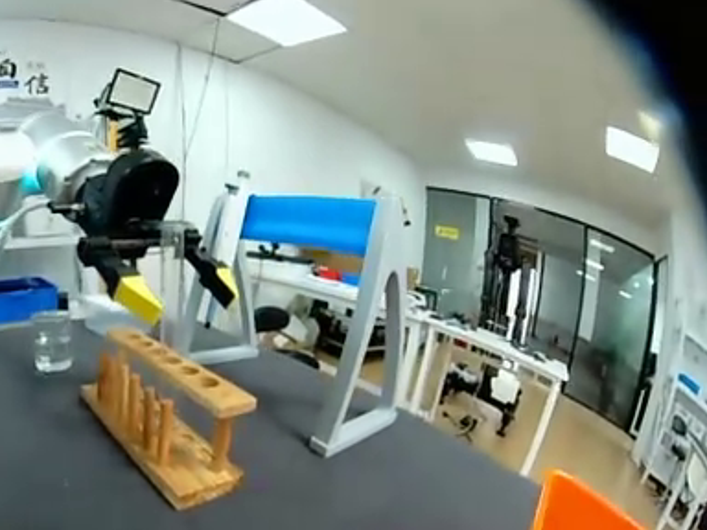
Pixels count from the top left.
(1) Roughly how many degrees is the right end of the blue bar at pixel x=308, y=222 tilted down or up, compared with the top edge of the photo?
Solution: Down by 5°
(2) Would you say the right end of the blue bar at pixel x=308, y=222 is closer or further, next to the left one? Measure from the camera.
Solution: Closer
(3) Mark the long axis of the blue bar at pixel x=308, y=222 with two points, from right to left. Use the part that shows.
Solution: x=374, y=230 and x=241, y=217
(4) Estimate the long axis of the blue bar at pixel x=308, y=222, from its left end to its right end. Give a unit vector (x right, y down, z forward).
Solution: [0.83, 0.14, -0.54]
